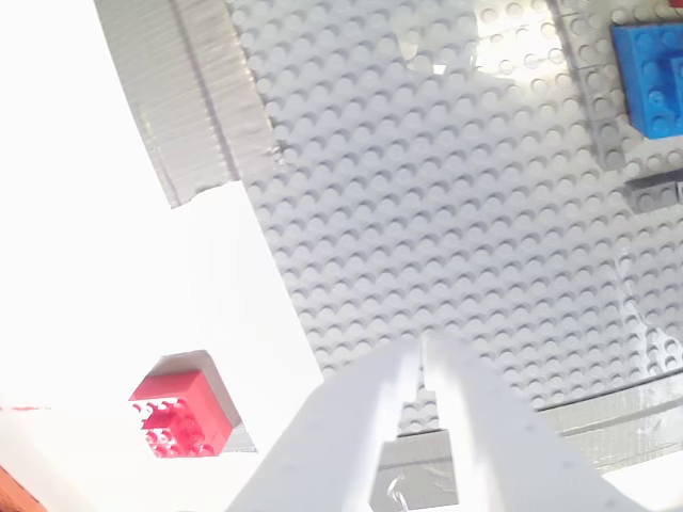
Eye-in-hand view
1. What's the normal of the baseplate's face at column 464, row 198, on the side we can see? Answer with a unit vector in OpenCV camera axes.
(-0.18, 0.41, -0.89)
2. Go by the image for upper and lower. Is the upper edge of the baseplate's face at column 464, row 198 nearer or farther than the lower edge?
Nearer
